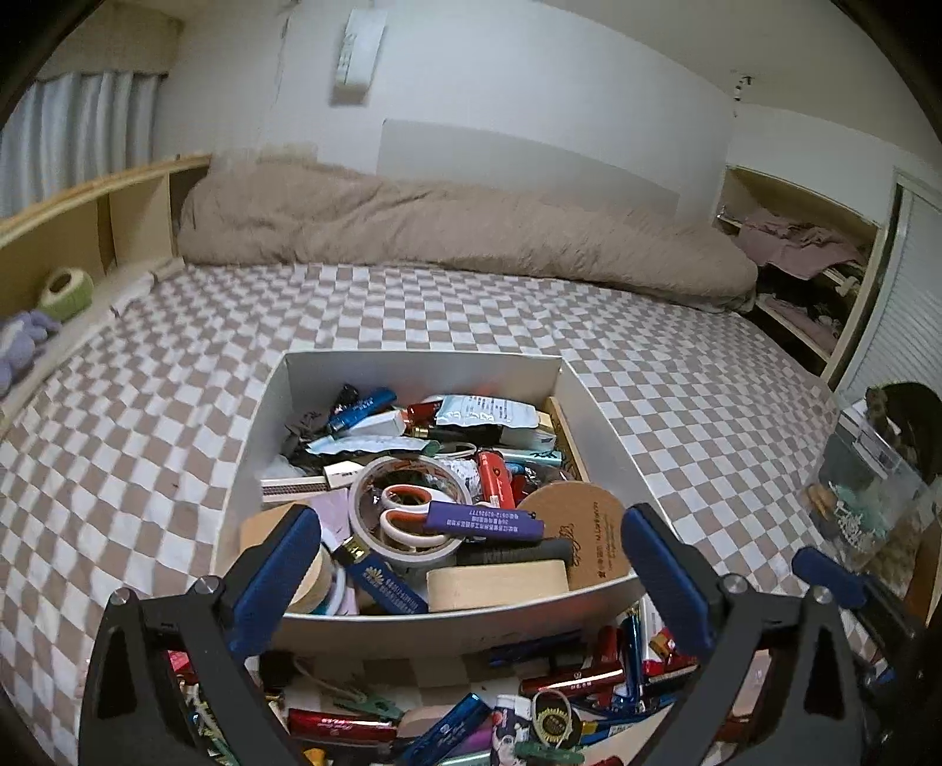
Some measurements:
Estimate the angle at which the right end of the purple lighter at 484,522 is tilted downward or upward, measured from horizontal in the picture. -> 7° downward.
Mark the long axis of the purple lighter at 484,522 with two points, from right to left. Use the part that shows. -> 544,528 and 425,515
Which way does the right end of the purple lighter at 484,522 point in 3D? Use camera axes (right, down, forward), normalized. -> x=0.99, y=0.11, z=-0.06
